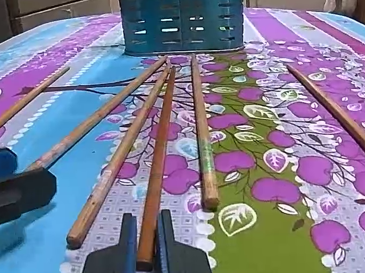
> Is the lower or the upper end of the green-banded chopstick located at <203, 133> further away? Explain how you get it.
Ends: upper <192, 55>; lower <211, 212>
Axis, lower to upper (right, down, forward): [0.00, -0.49, 0.87]
Result: the upper end
